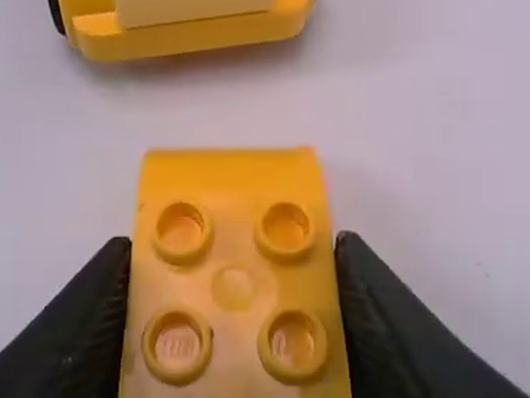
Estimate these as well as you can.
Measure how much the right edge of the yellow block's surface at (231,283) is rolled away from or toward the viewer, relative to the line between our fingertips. away from the viewer by 1°
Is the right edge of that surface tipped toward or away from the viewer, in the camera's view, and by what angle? away from the viewer by 1°
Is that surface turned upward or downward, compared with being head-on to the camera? upward
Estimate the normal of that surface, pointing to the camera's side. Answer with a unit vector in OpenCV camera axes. x=0.06, y=-0.43, z=-0.90
